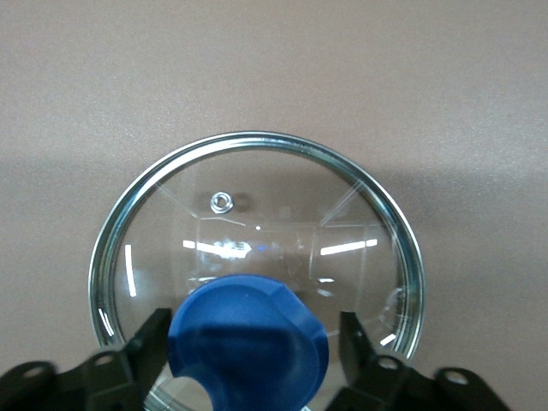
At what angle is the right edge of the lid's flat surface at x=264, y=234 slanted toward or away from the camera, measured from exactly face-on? Toward by 2 degrees
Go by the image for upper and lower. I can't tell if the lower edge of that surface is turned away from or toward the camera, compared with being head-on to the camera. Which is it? Away
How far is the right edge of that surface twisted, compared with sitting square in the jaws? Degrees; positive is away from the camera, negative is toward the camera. 0
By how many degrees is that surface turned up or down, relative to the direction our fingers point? Down by 2 degrees
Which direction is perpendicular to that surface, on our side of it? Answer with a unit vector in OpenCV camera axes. x=-0.01, y=0.10, z=-0.99
